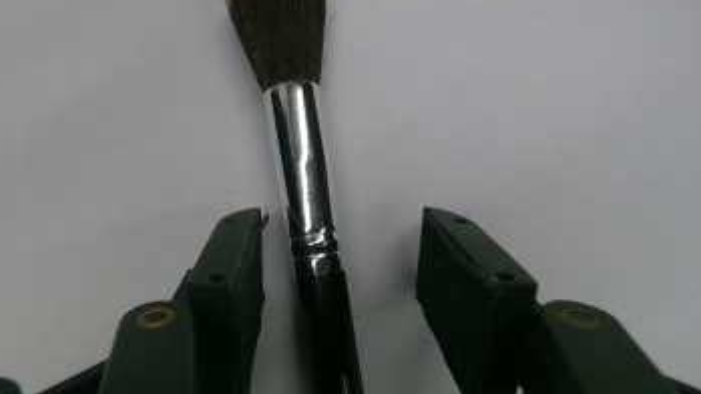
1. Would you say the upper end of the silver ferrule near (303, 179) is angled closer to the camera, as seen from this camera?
No
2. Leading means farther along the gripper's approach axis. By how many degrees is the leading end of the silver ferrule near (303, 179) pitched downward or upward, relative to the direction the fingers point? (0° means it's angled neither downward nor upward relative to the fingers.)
66° upward
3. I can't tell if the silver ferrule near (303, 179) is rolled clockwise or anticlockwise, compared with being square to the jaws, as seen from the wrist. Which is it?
Anticlockwise
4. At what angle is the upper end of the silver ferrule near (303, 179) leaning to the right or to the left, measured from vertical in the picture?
10° to the left
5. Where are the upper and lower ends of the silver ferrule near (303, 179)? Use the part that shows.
(287, 82) and (319, 273)
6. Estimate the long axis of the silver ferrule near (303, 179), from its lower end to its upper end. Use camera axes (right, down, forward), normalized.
[-0.18, -0.97, 0.14]
